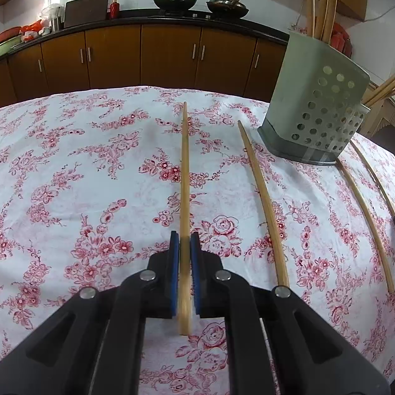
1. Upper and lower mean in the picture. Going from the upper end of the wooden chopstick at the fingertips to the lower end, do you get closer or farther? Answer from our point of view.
Closer
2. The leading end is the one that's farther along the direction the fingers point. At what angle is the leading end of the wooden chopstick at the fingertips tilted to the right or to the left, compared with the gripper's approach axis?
To the right by 1 deg
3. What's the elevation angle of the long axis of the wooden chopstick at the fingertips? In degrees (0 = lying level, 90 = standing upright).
0 deg
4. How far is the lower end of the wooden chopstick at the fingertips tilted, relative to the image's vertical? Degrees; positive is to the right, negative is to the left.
0
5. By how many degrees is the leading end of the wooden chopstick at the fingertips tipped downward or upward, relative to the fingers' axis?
Upward by 36 deg
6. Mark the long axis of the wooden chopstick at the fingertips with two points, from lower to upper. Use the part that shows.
column 184, row 335 and column 185, row 101
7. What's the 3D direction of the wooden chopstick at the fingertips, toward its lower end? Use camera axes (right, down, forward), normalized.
(0.04, 0.80, -0.60)
